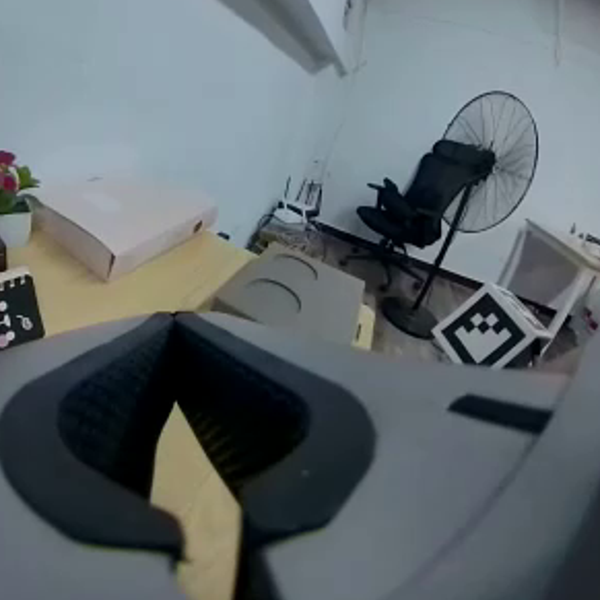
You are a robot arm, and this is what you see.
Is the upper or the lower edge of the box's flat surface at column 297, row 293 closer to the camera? The lower edge
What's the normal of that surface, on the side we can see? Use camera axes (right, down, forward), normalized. (0.37, -0.77, -0.52)
